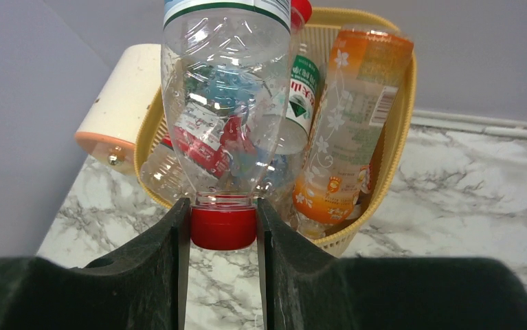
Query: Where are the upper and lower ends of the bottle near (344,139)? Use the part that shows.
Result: (380,27) and (312,238)
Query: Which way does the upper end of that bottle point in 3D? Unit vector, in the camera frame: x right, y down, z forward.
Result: x=0.22, y=-0.92, z=-0.32
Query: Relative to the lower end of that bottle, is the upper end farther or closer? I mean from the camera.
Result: Closer
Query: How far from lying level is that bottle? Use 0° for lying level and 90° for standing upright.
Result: 37 deg
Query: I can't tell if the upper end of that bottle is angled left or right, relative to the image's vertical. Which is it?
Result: Right
